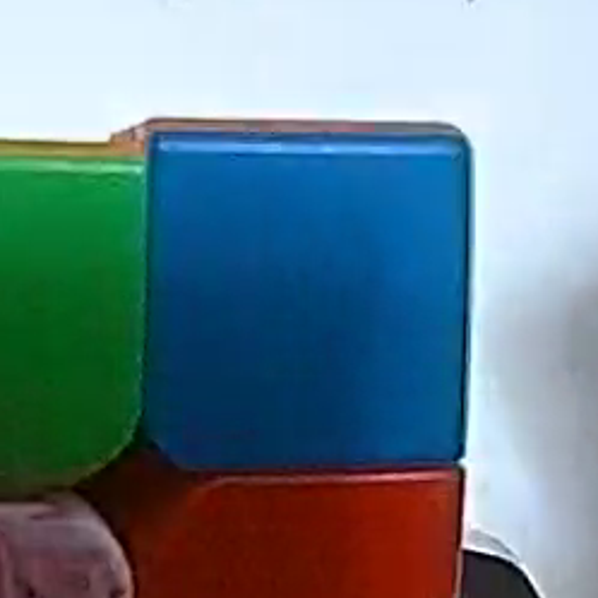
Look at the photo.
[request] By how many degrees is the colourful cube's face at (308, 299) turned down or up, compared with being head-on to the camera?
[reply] Down by 8°
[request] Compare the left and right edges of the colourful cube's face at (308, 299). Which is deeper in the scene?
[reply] The right edge
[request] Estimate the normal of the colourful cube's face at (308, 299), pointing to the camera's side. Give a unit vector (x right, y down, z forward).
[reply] x=0.29, y=0.13, z=-0.95
